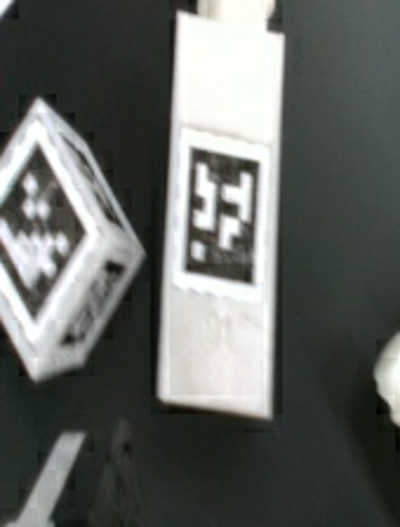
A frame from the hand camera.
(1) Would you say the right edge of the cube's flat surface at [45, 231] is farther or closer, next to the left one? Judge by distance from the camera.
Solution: closer
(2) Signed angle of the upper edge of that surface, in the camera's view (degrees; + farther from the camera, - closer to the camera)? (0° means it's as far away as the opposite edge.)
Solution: 6
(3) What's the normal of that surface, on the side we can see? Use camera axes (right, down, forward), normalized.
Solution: [-0.13, -0.05, -0.99]
